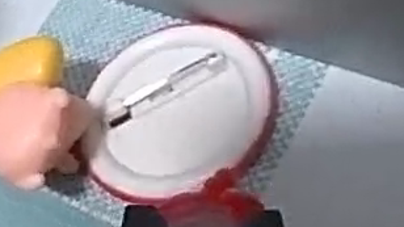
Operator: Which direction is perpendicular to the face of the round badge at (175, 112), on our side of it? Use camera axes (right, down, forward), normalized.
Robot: (-0.30, -0.44, -0.85)
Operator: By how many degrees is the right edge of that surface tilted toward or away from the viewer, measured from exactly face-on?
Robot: 21° toward
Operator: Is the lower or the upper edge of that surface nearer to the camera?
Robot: lower
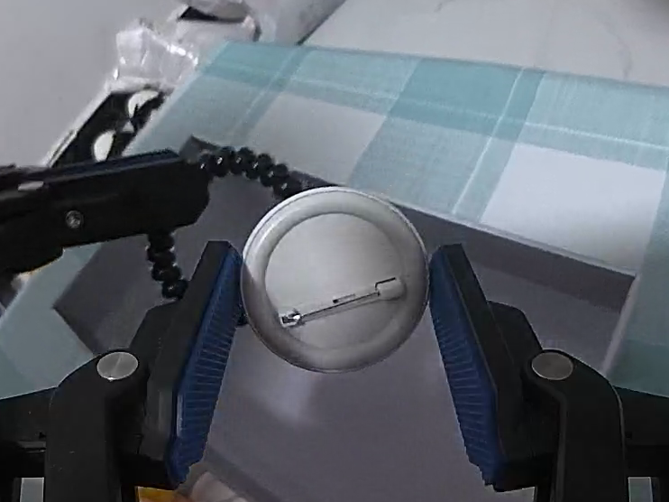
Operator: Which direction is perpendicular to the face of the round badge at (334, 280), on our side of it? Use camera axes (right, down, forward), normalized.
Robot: (0.05, 0.01, -1.00)
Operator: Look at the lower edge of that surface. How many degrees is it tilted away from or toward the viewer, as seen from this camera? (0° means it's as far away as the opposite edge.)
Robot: 4° away
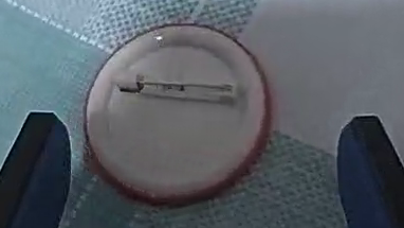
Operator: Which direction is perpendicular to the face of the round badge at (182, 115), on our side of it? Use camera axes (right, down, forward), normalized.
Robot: (-0.19, -0.29, -0.94)
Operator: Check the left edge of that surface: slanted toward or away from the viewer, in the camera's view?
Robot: away
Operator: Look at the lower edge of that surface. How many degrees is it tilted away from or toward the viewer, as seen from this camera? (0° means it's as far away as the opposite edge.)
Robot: 17° toward
